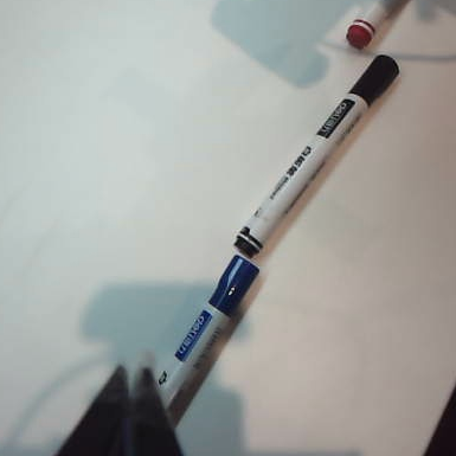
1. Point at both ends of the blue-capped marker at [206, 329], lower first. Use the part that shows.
[162, 404] and [248, 260]
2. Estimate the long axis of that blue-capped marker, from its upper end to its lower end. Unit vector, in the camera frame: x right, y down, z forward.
[-0.52, 0.84, -0.15]
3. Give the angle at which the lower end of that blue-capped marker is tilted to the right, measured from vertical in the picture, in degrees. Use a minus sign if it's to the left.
-31
